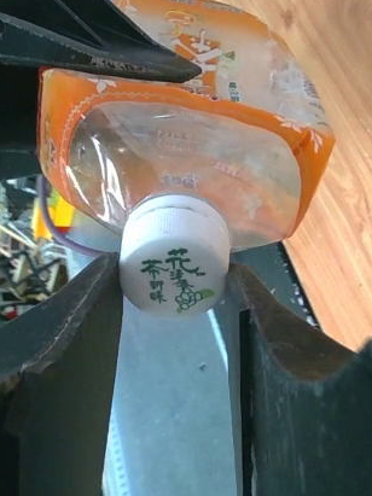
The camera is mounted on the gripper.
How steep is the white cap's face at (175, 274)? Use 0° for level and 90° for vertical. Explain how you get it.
Normal (right, down, forward): x=0.03, y=0.45, z=-0.89
Up: x=-0.89, y=0.00, z=-0.45
Result: 68°

